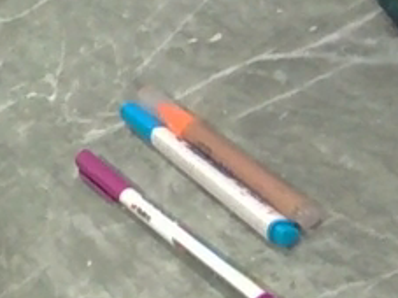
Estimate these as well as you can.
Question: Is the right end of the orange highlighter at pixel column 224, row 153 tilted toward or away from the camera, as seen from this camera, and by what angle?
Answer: 36° toward

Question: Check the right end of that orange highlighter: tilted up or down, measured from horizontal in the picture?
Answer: down

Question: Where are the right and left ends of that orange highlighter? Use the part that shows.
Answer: column 320, row 223 and column 138, row 91

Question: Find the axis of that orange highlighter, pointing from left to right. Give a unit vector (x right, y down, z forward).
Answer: (0.61, 0.52, -0.60)

